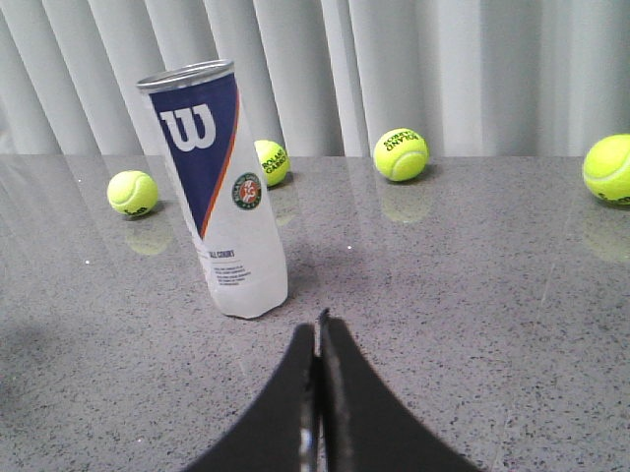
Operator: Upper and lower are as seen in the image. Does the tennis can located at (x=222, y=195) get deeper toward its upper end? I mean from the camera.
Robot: No
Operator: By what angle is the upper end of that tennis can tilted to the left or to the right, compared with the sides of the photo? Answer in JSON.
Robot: {"direction": "left", "degrees": 17}
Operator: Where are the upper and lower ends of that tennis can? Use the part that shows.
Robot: (x=183, y=66) and (x=258, y=316)
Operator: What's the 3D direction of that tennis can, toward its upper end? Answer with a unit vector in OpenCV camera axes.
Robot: [-0.16, -0.83, -0.54]
